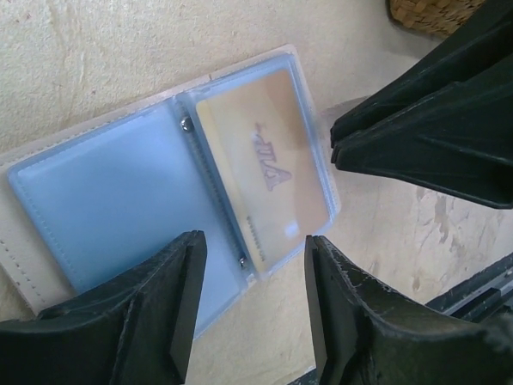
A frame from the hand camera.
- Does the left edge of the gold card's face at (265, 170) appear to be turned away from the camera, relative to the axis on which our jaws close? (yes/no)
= no
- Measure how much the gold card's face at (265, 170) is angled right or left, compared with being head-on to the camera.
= right by 40 deg
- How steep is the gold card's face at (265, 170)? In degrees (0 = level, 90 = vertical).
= 1 deg
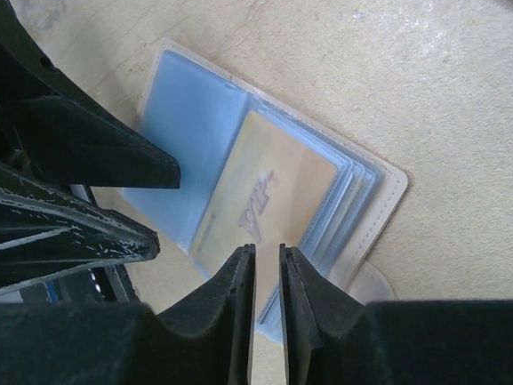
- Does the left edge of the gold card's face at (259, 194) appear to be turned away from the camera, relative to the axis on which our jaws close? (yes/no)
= yes
